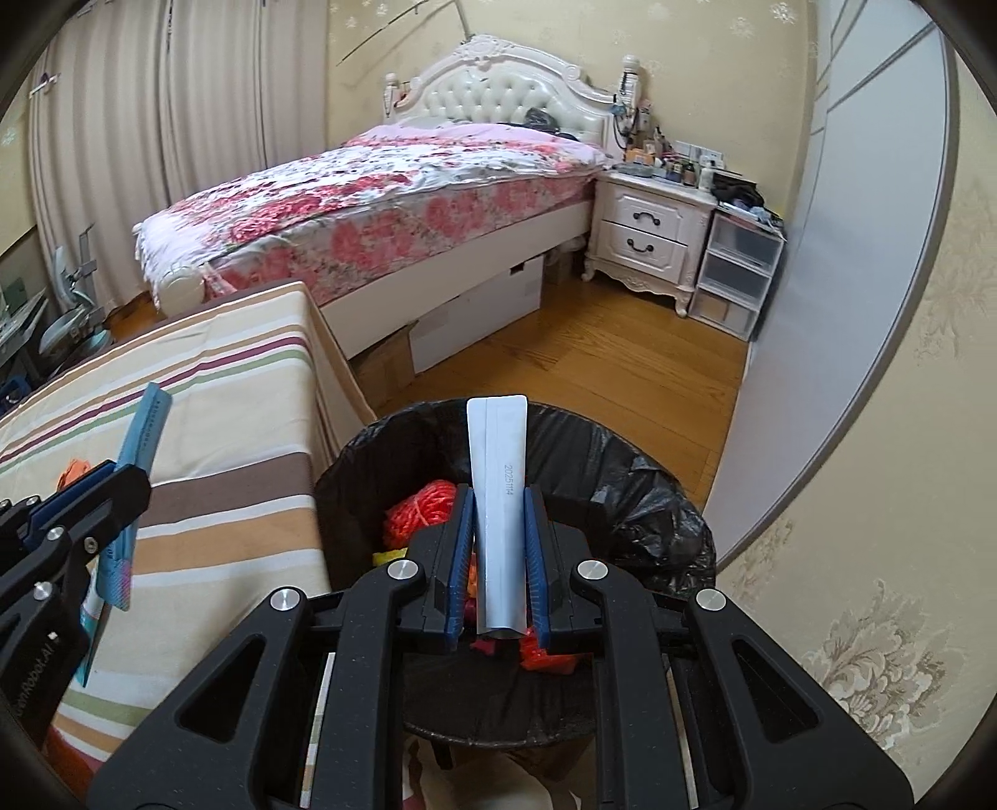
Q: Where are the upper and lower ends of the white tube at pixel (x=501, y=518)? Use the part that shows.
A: (x=499, y=395) and (x=503, y=639)
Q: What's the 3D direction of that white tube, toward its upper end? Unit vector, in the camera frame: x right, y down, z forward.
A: x=-0.01, y=-0.76, z=0.65
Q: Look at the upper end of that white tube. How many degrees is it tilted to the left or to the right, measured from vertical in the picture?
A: Left by 1°.
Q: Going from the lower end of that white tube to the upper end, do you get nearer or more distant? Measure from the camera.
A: More distant.
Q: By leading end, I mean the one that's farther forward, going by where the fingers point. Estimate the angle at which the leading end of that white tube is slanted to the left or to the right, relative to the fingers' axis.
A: Left by 1°.
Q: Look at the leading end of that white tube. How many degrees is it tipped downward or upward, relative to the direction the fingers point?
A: Up by 34°.
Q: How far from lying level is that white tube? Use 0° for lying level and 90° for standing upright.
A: 6°.
